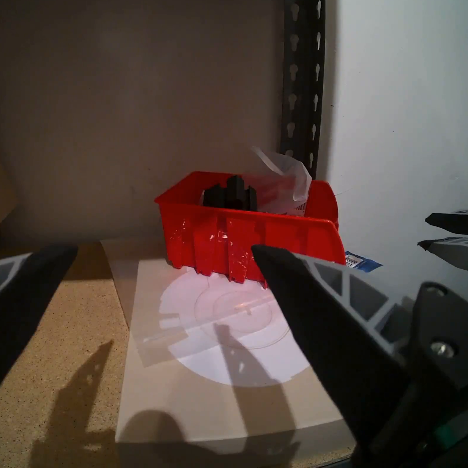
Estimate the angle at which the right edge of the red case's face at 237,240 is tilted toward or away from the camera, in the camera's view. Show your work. Normal (right, down, forward): (-0.23, 0.58, -0.78)
Result: 16 degrees toward
